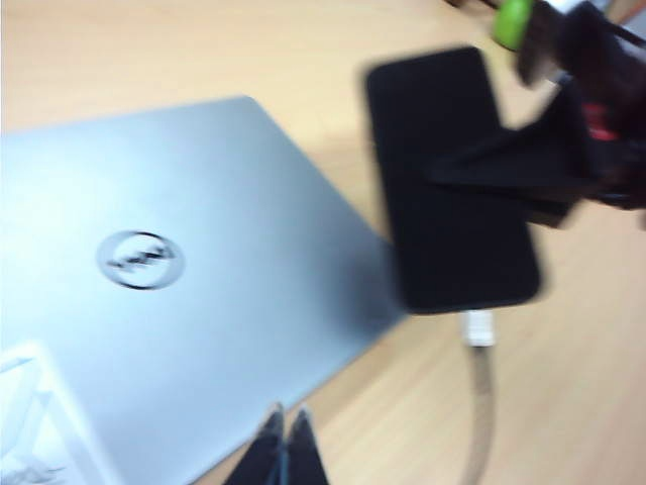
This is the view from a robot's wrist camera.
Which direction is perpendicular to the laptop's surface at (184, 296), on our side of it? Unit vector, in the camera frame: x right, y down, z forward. (0.36, -0.59, -0.72)
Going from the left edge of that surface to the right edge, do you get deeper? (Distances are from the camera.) Yes
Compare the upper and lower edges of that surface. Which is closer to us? The lower edge
